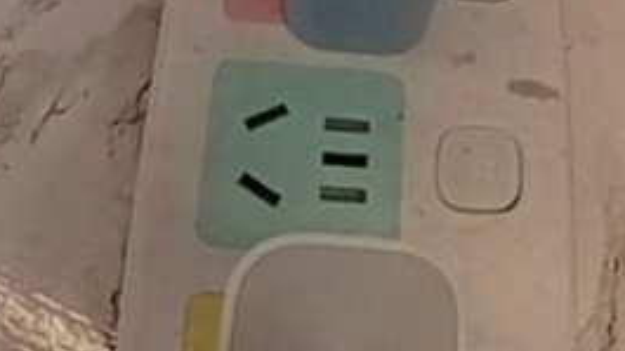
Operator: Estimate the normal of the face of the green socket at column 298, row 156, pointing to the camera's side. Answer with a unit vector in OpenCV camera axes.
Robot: x=0.01, y=-0.28, z=-0.96
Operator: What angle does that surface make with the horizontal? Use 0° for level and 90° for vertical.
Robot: 2°.
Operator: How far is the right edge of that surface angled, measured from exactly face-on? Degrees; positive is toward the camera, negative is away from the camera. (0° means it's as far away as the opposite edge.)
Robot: 0
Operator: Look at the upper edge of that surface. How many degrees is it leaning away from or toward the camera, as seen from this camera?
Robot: Away by 18°.
